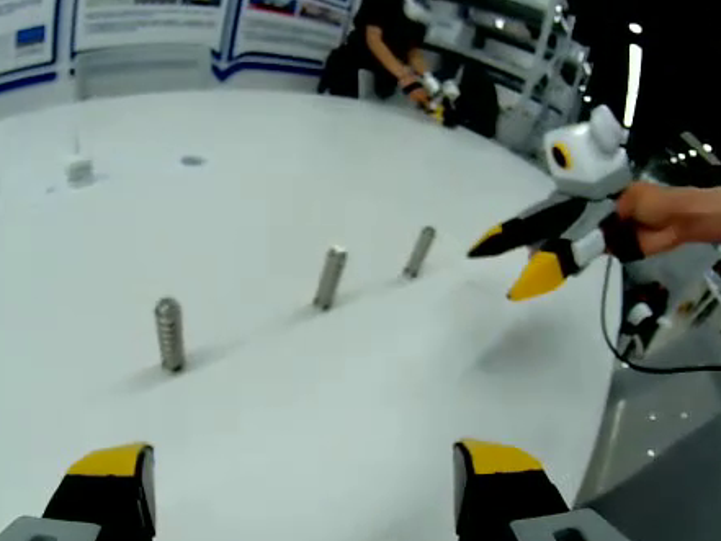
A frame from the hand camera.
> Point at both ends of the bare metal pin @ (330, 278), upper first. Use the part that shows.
(338, 247) and (321, 309)
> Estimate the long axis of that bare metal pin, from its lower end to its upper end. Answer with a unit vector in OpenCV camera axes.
[0.27, -0.79, -0.55]
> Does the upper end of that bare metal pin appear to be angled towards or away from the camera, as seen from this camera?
towards
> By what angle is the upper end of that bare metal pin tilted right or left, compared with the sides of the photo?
16° right
